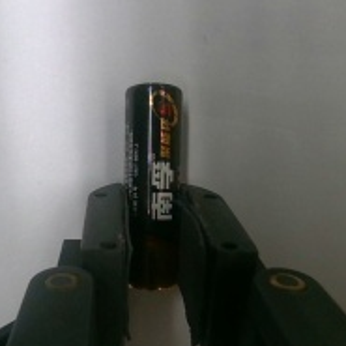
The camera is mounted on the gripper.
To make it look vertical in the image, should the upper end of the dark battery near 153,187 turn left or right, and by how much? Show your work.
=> Ends: upper 151,83; lower 154,288
Result: turn it right by 1°
